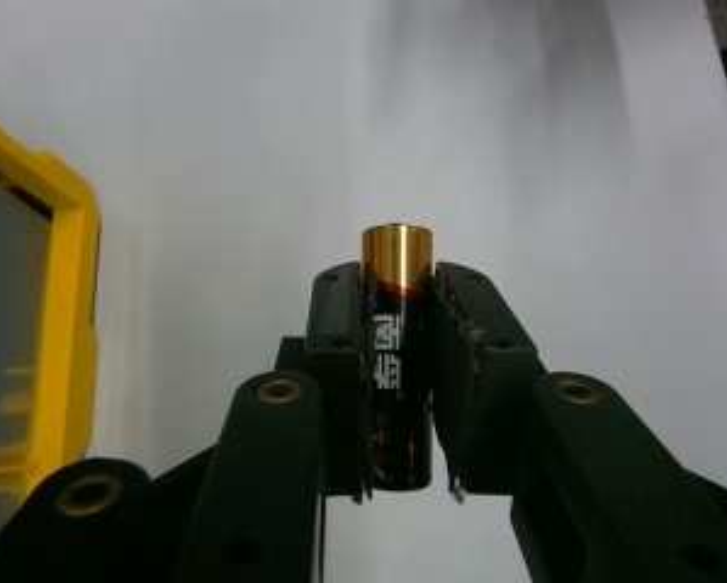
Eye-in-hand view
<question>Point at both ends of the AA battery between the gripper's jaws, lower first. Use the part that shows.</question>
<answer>[399, 488] and [400, 224]</answer>
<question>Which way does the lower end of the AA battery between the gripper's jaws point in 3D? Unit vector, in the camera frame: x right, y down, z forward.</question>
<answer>[-0.02, 0.99, -0.16]</answer>
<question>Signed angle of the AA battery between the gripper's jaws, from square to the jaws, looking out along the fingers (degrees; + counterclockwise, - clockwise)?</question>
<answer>-1</answer>
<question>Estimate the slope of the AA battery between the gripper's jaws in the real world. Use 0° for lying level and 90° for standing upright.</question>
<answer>7 degrees.</answer>
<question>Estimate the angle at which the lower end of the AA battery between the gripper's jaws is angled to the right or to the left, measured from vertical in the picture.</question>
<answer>0 degrees.</answer>
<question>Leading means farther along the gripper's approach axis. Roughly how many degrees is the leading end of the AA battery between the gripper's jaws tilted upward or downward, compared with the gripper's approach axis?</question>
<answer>Upward by 64 degrees.</answer>
